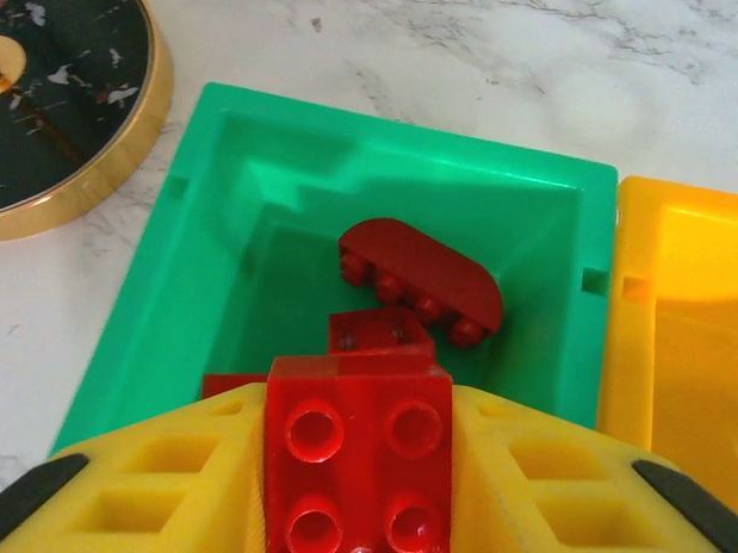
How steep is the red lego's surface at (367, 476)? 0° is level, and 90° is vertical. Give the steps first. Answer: Normal (right, down, forward): (0.04, -0.01, -1.00)
Up: (0.02, -0.29, -0.96)
Result: 17 degrees
